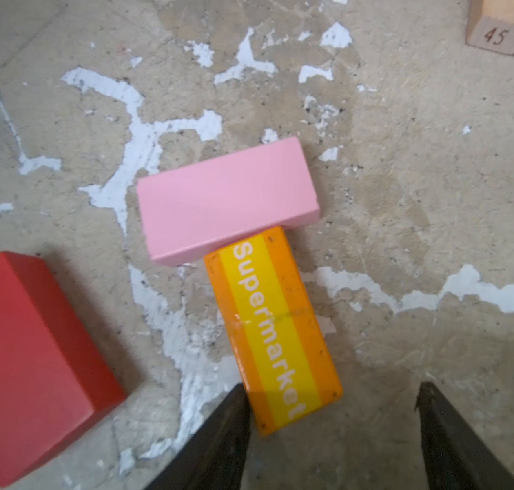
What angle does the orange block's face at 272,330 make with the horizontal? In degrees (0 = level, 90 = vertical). 1°.
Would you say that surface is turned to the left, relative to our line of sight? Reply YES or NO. YES
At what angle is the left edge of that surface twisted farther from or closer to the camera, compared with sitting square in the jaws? 3° closer.
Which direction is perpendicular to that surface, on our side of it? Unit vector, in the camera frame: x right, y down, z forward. x=-0.21, y=-0.21, z=-0.96
